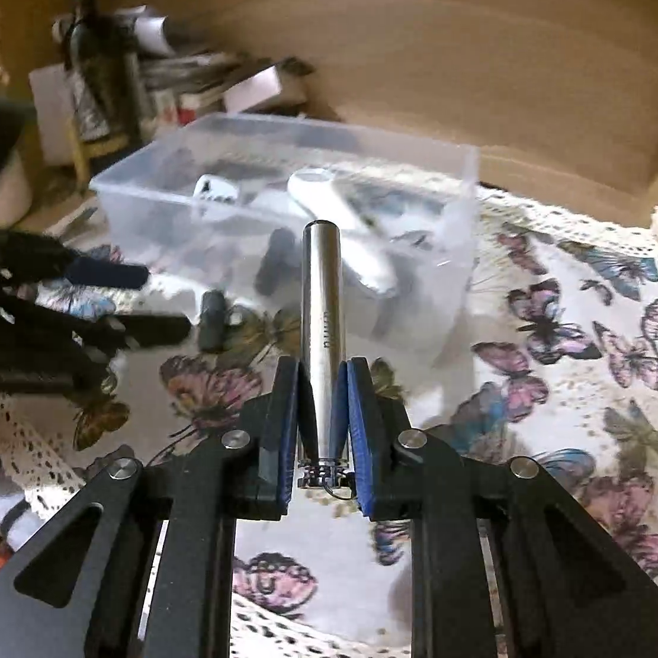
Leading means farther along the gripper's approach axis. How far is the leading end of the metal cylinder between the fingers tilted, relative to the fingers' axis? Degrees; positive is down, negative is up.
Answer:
-37
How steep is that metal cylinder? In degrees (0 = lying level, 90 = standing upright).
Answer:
9°
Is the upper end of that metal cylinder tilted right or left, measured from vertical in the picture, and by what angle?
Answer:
left by 2°
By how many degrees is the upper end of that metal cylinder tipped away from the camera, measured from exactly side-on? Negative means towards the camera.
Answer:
31
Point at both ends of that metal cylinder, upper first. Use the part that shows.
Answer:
(320, 220) and (329, 487)
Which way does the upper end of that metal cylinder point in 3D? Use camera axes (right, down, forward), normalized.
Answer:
[-0.04, -0.86, 0.51]
